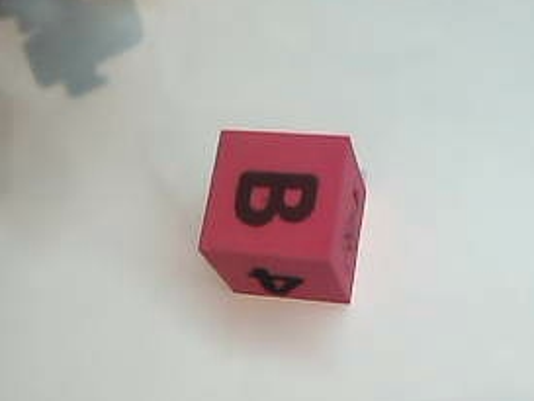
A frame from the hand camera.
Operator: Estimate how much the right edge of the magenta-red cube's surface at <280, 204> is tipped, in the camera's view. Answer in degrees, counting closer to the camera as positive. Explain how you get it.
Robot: Normal (right, down, forward): [-0.22, -0.41, -0.88]
Result: 13
